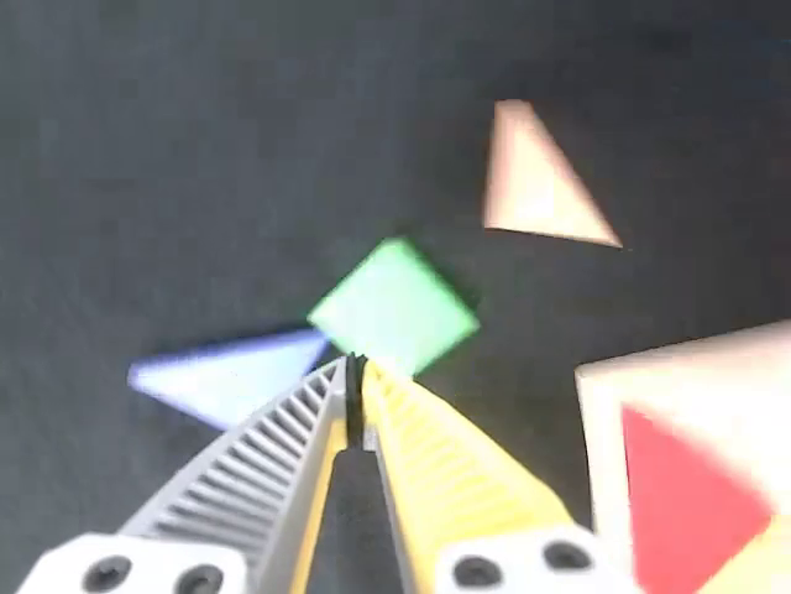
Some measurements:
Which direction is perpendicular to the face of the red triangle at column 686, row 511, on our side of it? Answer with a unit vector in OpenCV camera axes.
x=0.03, y=0.31, z=-0.95
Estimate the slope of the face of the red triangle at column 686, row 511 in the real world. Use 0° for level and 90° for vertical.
2 deg
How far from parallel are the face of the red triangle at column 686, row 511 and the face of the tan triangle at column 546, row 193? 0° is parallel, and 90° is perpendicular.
2 deg
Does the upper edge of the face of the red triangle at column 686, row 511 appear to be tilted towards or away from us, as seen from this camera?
towards us
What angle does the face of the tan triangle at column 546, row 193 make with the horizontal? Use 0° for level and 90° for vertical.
3 deg
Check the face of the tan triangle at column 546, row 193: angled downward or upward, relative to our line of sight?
downward
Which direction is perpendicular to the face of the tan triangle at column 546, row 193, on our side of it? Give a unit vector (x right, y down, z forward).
x=0.02, y=0.35, z=-0.94
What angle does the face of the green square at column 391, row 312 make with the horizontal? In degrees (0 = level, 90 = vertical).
1 deg
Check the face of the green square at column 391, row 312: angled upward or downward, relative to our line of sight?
downward
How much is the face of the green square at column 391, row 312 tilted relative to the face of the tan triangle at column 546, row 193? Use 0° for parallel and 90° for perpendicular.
3 deg
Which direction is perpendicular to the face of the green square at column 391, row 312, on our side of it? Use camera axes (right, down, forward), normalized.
x=0.01, y=0.29, z=-0.96
